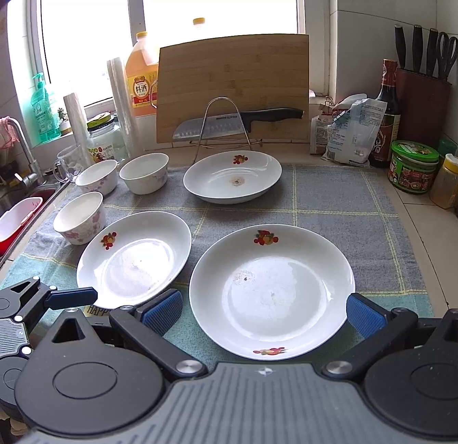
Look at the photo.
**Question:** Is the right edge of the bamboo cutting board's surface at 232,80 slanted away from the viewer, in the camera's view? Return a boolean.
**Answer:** false

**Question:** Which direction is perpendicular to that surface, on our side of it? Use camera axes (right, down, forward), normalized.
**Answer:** (-0.24, 0.30, -0.93)

